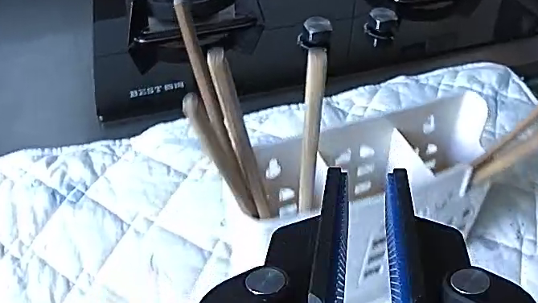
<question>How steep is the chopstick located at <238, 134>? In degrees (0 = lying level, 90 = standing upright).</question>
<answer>80°</answer>
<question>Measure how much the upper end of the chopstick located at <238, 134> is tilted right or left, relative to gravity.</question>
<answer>Left by 10°</answer>
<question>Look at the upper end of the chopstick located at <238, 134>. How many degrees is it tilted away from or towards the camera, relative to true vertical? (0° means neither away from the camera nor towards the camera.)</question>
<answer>Towards by 1°</answer>
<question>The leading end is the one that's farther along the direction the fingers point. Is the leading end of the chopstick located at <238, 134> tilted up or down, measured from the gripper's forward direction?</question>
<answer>Down</answer>
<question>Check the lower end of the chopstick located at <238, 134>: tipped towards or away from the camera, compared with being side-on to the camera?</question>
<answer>Away</answer>
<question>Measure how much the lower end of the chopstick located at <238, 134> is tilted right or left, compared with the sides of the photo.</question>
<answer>Right by 17°</answer>
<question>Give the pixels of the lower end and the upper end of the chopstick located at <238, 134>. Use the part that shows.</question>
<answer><266, 219> and <213, 47></answer>
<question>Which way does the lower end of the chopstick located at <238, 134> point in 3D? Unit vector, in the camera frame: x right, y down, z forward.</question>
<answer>(0.18, 0.68, 0.71)</answer>
